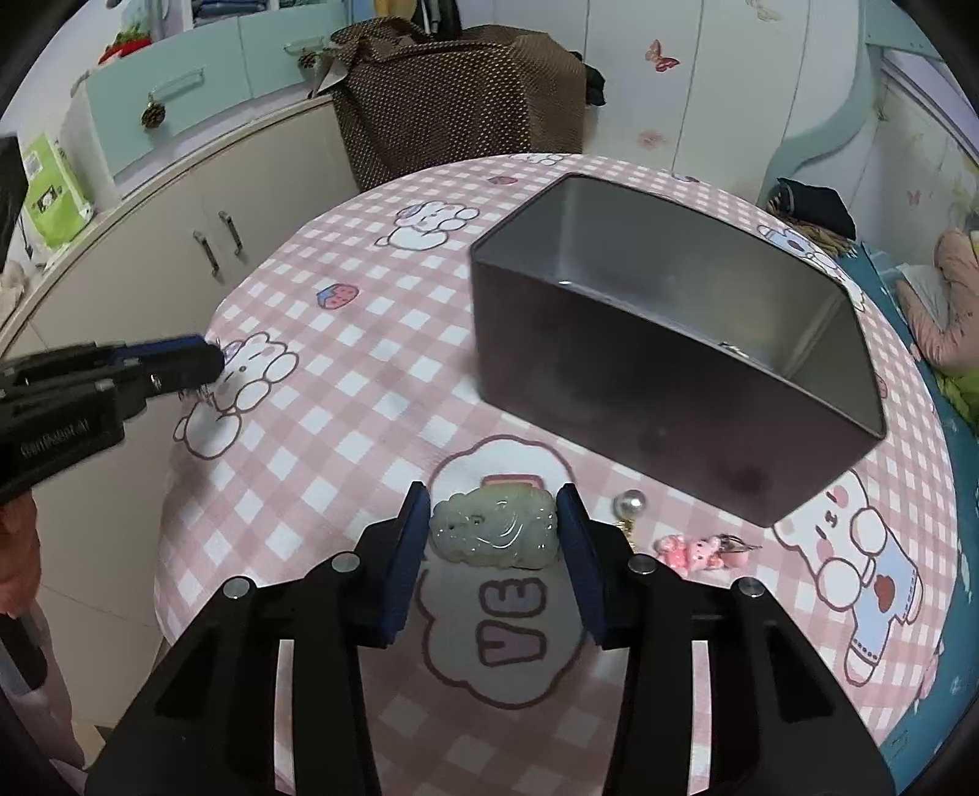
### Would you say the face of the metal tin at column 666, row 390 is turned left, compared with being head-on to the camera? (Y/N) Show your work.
Normal (right, down, forward): [-0.50, 0.69, -0.52]
Result: Y

